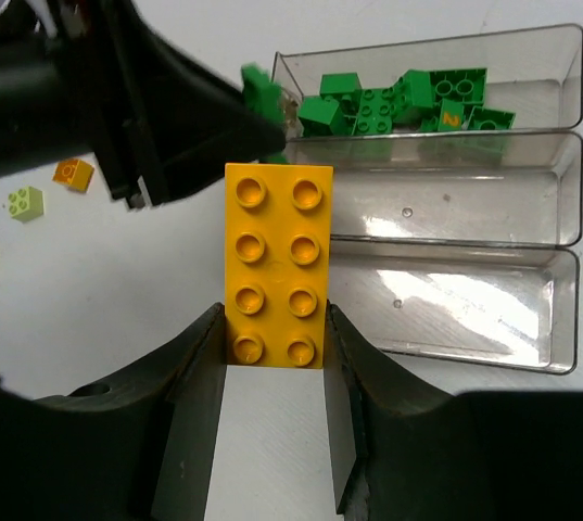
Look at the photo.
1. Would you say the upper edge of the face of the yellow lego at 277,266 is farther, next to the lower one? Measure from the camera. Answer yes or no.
no
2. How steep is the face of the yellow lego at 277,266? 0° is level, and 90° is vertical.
29 degrees
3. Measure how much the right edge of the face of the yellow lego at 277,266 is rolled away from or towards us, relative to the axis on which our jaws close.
2 degrees towards us
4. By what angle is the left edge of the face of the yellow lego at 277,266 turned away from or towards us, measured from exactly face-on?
4 degrees away from us
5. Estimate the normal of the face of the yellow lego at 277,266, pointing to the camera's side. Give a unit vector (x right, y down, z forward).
x=-0.04, y=0.19, z=-0.98
